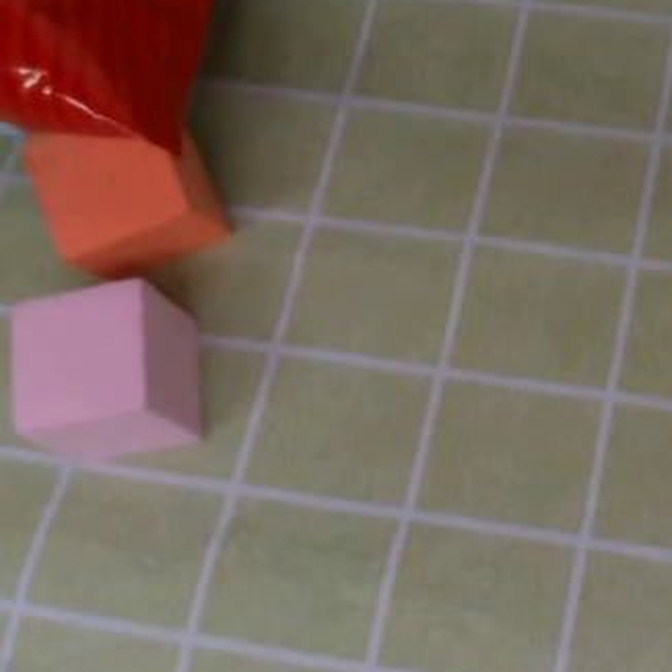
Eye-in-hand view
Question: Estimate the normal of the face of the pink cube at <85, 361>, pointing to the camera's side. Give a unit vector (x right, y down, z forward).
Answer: [-0.31, -0.29, -0.91]

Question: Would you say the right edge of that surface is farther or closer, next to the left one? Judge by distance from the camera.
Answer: Closer.

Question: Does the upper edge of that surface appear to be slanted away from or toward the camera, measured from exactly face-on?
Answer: Away from the camera.

